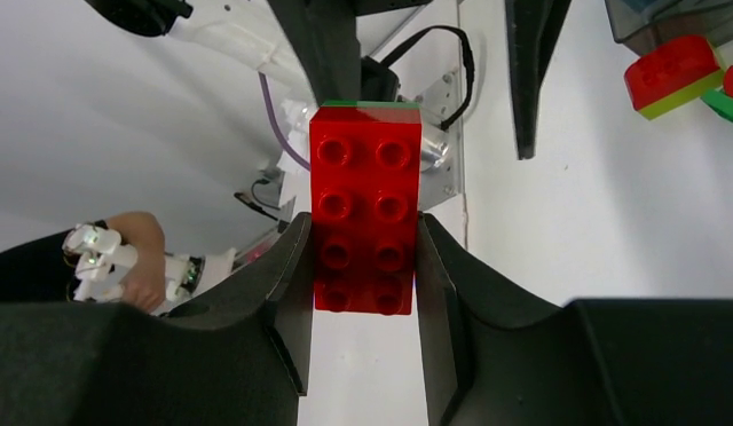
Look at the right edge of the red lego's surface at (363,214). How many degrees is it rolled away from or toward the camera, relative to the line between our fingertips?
4° toward the camera.
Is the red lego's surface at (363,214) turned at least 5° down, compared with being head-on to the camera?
Yep.
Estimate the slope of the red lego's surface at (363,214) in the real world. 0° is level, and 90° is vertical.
67°.
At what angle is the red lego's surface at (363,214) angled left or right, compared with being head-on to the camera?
5° left.
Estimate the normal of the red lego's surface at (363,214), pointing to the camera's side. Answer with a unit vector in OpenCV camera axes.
[-0.07, 0.37, -0.92]
